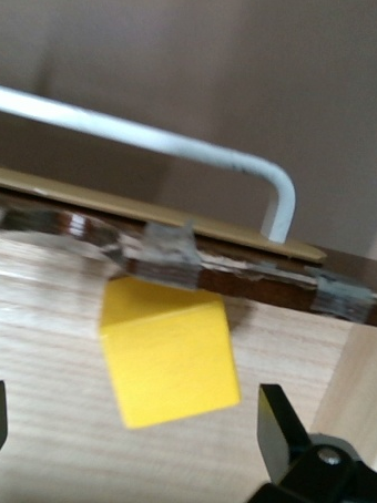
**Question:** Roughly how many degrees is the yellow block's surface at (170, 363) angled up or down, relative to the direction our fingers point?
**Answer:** 11 degrees down

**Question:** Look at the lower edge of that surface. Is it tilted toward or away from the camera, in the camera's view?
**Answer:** away

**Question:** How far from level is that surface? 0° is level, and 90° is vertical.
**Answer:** 3 degrees

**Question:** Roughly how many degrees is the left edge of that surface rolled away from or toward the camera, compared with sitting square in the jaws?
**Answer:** 1 degree toward

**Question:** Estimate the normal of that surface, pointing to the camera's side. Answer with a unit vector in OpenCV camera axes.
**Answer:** (0.08, 0.33, -0.94)

